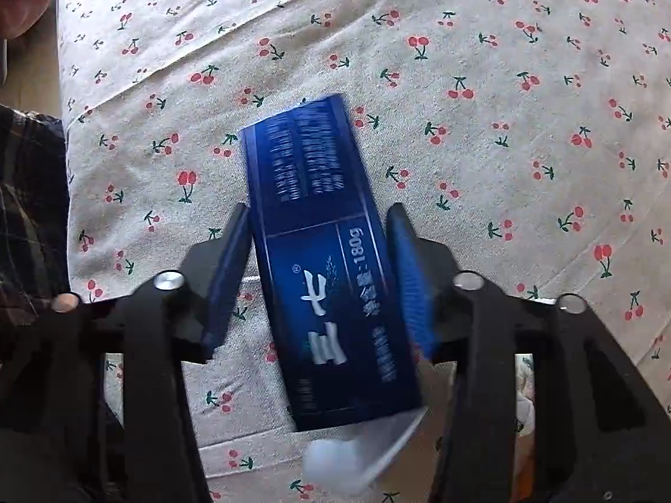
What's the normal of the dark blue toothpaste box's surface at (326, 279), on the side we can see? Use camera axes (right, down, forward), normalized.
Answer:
x=-0.15, y=-0.16, z=-0.98
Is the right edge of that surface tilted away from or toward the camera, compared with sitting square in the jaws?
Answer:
toward the camera
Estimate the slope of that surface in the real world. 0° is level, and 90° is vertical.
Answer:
4°
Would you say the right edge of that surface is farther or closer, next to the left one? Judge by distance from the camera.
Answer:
closer
